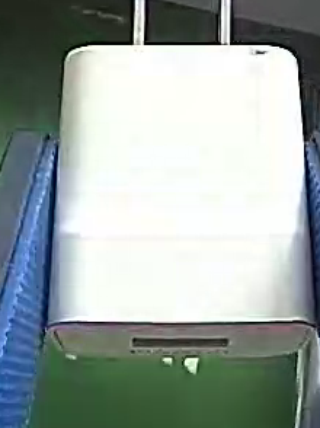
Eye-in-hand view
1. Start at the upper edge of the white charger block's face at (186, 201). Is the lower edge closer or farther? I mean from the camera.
closer
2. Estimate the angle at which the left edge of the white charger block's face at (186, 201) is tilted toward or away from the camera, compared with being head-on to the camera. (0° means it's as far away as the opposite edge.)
0 degrees
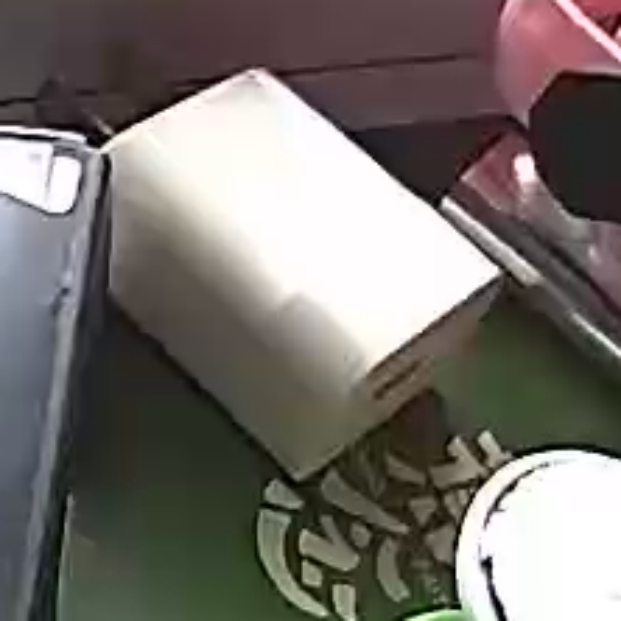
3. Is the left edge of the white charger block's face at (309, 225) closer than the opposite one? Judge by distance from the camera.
yes
